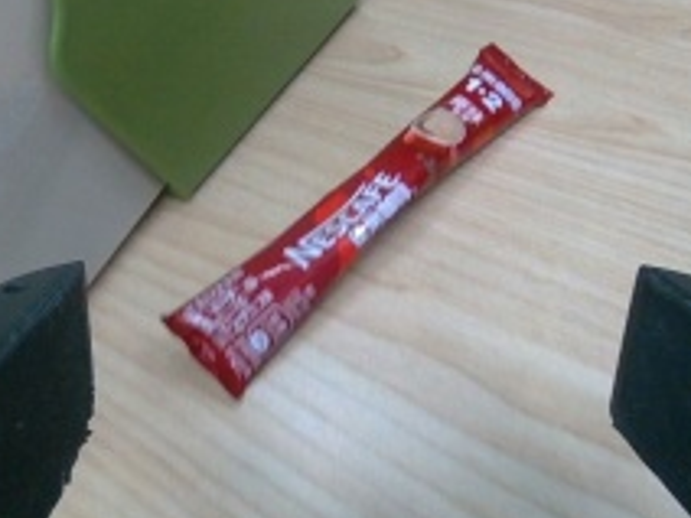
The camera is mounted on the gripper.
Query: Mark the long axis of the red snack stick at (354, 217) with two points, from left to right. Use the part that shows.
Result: (197, 359) and (522, 63)
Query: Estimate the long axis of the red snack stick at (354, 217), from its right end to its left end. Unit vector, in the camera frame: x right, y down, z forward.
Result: x=-0.64, y=0.61, z=-0.47
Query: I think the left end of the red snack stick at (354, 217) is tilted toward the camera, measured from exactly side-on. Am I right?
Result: Yes
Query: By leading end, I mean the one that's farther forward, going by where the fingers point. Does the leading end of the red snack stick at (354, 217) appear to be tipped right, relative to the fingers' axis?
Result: Yes
